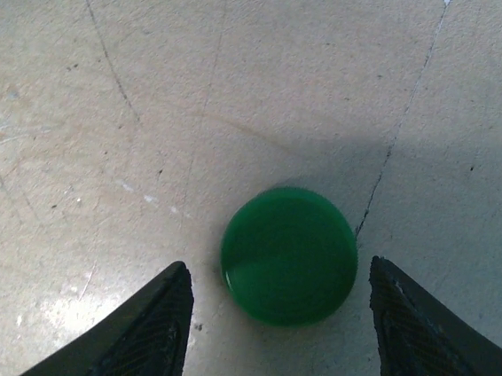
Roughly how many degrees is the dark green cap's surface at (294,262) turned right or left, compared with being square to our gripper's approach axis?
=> 3 deg left.
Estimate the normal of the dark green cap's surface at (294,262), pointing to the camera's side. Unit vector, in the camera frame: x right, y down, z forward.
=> (-0.14, 0.01, -0.99)
